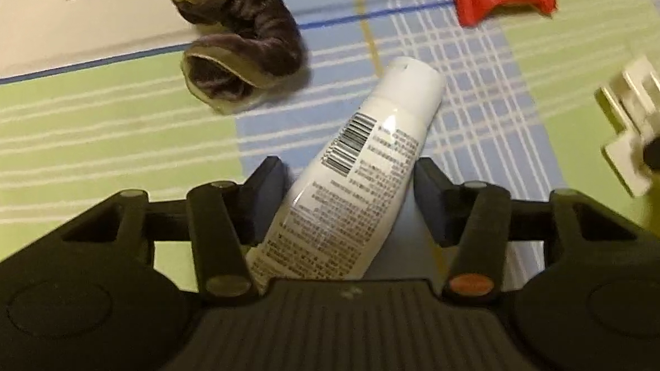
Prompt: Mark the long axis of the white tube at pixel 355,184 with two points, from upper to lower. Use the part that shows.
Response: 425,63 and 282,300

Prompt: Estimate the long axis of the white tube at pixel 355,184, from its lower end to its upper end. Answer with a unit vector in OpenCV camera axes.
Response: x=0.52, y=-0.83, z=0.21

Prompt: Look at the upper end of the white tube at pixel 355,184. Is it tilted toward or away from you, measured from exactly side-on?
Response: away

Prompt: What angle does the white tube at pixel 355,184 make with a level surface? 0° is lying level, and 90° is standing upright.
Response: 2°

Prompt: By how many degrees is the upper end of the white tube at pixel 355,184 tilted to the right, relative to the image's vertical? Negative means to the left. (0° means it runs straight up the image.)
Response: 31

